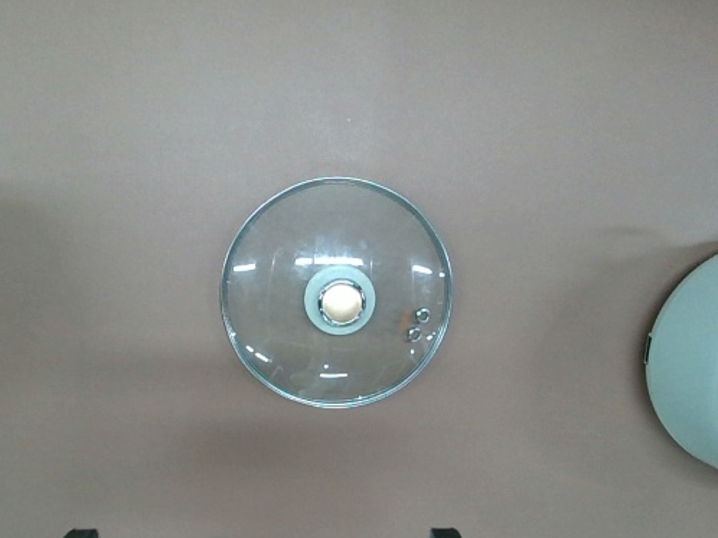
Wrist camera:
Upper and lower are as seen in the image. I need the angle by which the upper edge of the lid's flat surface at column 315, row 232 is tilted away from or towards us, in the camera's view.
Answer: 0 degrees.
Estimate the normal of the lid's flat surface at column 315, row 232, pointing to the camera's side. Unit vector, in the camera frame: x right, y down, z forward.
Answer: (0.11, 0.07, -0.99)
